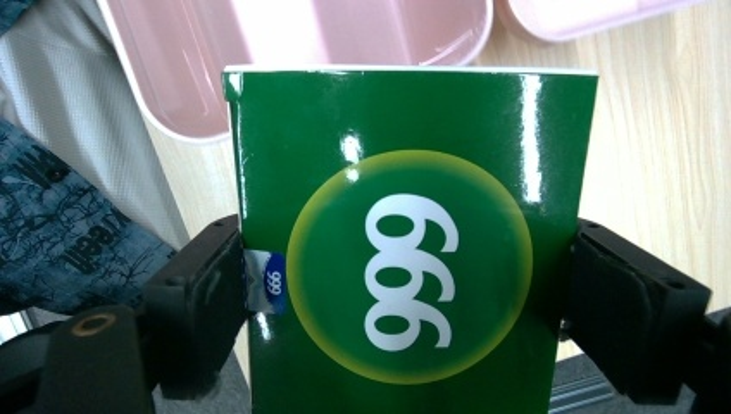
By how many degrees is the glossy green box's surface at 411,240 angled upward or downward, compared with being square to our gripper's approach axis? 6 degrees up.
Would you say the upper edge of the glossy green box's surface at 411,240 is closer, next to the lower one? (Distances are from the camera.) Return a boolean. True
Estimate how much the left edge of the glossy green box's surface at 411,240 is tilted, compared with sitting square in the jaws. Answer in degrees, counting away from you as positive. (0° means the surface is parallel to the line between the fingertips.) 1
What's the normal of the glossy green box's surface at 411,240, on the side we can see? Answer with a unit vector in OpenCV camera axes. x=-0.01, y=0.21, z=-0.98
